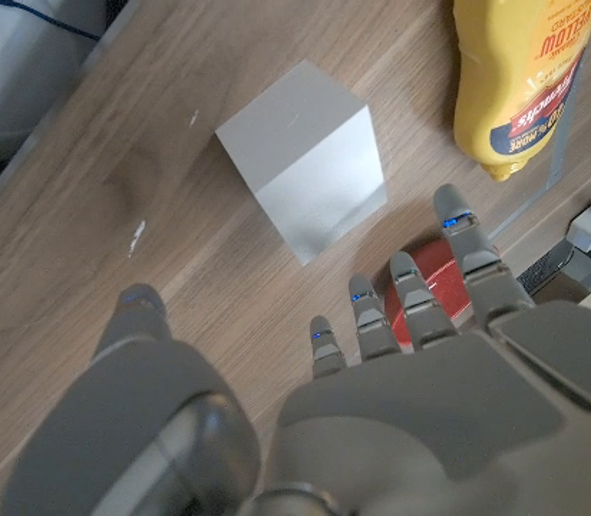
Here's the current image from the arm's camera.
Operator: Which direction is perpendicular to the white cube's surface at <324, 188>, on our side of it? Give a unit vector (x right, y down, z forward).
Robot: x=0.43, y=0.63, z=-0.64
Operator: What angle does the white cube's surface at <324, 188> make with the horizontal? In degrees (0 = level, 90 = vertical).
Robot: 1 deg
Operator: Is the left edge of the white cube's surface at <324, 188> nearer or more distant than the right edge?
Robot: Nearer
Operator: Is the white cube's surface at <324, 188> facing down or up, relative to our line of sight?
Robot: Down
